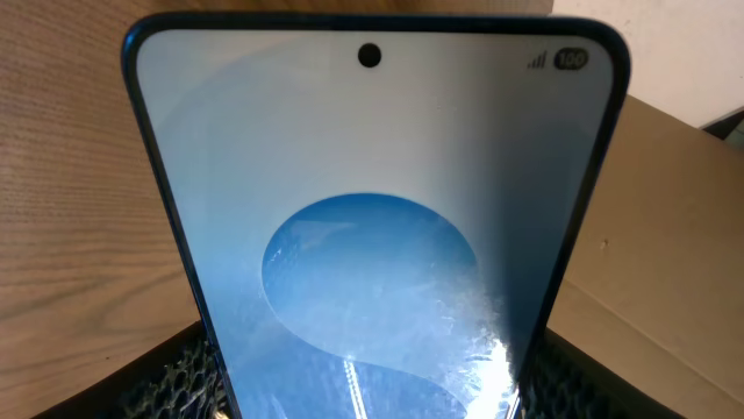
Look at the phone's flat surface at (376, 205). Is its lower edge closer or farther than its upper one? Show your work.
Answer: Normal (right, down, forward): (-0.06, 0.44, -0.90)
Result: farther
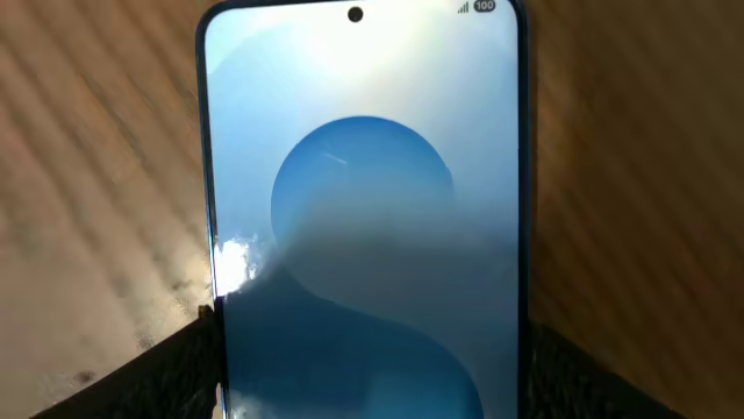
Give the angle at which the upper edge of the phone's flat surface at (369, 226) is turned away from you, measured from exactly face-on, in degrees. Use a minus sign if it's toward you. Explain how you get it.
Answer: Normal (right, down, forward): (-0.05, 0.08, -1.00)
Result: -7
